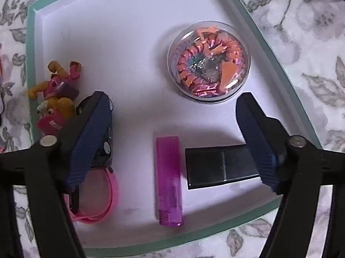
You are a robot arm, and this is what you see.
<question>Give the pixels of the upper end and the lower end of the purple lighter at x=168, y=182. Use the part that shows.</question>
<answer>x=166, y=136 and x=169, y=227</answer>
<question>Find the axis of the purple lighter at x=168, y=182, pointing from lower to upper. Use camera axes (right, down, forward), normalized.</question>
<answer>[-0.03, -0.99, 0.13]</answer>
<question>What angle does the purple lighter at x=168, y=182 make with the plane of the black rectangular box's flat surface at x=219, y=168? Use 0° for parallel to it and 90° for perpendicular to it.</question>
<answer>1 degree</answer>
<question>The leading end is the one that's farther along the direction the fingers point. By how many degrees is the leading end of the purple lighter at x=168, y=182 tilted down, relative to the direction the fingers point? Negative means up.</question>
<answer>-44</answer>
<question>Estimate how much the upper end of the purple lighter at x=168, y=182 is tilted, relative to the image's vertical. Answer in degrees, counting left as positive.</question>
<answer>2</answer>
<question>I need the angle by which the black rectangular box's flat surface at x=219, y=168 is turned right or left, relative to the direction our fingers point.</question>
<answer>Left by 7 degrees</answer>
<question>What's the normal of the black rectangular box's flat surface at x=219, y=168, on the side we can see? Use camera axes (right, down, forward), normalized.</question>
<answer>[-0.07, -0.12, -0.99]</answer>
